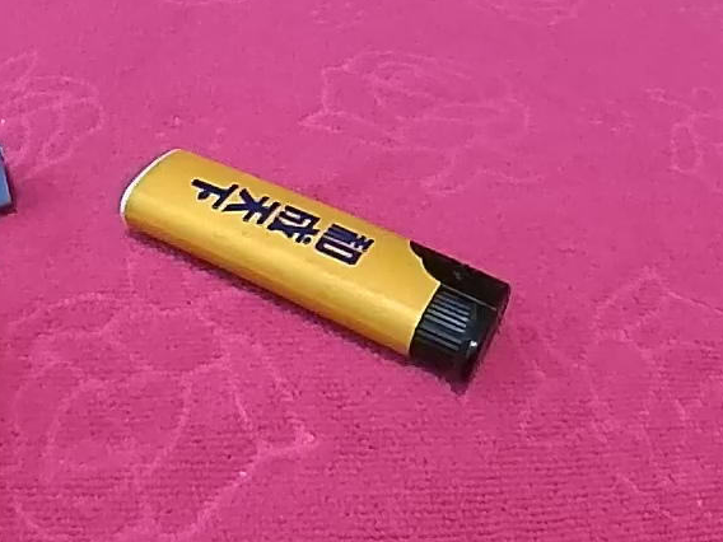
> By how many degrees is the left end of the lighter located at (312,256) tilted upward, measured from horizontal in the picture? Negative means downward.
23
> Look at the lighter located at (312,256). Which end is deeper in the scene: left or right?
Left.
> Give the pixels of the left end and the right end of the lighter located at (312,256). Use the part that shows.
(130,181) and (492,337)
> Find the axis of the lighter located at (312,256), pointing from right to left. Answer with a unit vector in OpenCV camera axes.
x=-0.89, y=-0.39, z=0.26
